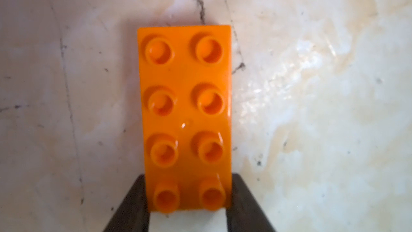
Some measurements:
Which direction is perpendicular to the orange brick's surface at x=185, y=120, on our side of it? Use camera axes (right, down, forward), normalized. (0.11, 0.34, -0.94)
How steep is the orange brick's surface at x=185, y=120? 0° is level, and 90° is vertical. 1 degree
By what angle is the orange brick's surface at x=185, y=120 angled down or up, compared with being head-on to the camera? down by 21 degrees
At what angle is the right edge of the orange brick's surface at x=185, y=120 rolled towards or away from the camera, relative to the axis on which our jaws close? away by 1 degree
